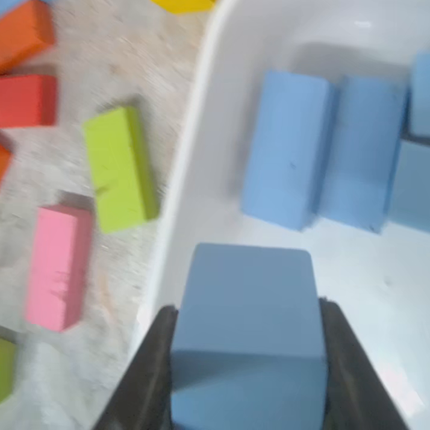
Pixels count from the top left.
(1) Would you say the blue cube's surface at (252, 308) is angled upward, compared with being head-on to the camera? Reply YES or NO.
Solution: YES
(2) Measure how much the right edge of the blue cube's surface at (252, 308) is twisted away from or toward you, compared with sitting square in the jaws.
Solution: 1° away from me.
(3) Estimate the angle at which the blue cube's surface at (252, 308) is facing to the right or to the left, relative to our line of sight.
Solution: 3° to the right.
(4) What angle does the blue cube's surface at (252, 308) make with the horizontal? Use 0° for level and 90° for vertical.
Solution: 68°.
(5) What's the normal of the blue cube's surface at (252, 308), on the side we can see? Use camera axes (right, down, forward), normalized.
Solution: x=0.00, y=-0.83, z=-0.56
